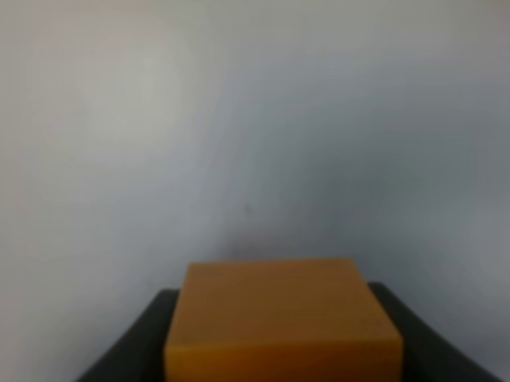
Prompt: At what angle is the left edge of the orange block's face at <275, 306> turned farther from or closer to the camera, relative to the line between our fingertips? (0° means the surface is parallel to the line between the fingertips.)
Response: farther from the camera by 1 degree

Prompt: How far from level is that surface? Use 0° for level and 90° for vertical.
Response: 79 degrees

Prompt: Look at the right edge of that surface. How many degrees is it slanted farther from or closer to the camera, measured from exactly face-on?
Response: farther from the camera by 2 degrees

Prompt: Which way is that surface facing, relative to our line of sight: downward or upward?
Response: upward

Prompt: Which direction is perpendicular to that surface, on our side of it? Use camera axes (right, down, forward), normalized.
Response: [0.00, -0.95, -0.32]

